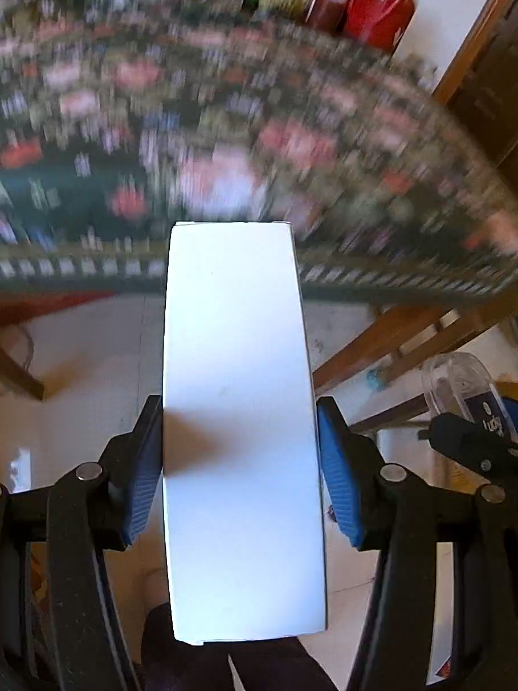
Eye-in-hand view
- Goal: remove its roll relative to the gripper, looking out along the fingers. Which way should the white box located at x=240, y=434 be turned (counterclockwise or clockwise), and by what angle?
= Turn it clockwise by 4°
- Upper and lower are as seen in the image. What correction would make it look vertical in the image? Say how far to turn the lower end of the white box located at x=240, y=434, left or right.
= Turn it left by 3°
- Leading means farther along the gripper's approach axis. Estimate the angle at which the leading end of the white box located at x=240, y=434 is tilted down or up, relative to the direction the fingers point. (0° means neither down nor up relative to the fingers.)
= Up by 50°
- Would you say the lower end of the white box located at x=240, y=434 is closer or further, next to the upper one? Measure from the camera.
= Closer
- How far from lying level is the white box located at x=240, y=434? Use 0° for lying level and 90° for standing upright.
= 2°
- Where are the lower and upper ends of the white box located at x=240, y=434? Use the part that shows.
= x=254, y=642 and x=229, y=220
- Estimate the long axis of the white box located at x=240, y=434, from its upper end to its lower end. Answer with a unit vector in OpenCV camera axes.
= (0.08, 0.94, -0.34)
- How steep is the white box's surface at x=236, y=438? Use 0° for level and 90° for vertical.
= 11°
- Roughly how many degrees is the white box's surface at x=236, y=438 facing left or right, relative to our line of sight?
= 0°
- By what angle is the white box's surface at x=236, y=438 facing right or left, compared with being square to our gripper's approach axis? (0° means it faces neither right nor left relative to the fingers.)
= 0°
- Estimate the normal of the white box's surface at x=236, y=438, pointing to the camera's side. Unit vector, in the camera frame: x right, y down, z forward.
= (0.06, -0.34, -0.94)
